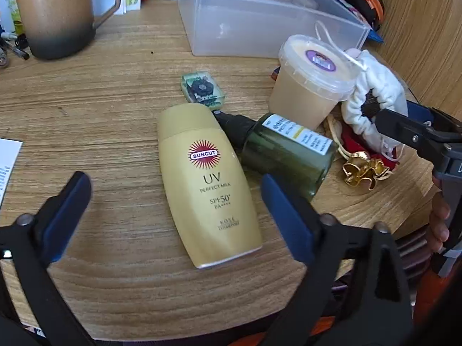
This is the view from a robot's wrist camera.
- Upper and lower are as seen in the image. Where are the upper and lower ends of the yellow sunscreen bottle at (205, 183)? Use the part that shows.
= (177, 104) and (231, 261)
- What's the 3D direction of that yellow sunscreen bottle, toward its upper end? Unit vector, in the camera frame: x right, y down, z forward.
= [-0.37, -0.89, 0.27]
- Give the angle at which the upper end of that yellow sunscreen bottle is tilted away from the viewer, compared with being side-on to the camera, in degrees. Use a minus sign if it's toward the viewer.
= 18
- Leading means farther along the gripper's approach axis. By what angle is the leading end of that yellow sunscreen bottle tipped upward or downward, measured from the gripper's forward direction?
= upward by 38°
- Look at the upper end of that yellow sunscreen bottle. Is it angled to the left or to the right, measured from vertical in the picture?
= to the left
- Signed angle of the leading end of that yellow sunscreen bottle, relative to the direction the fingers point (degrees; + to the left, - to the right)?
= 18
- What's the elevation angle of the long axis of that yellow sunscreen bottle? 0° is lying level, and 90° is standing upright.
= 4°
